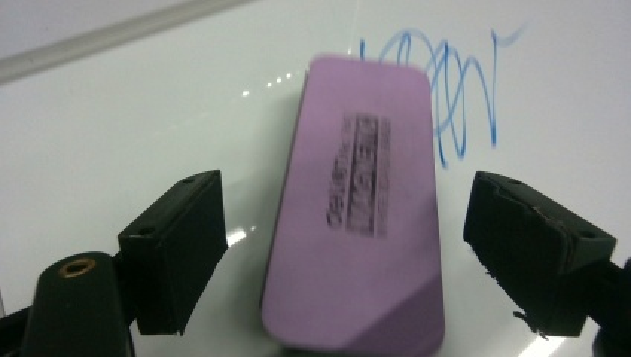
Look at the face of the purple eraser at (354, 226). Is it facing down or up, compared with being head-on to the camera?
Up.

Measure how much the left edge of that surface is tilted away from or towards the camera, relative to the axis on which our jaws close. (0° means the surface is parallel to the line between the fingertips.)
4 deg towards the camera.

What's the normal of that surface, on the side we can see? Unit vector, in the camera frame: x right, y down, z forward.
x=0.06, y=-0.48, z=-0.88

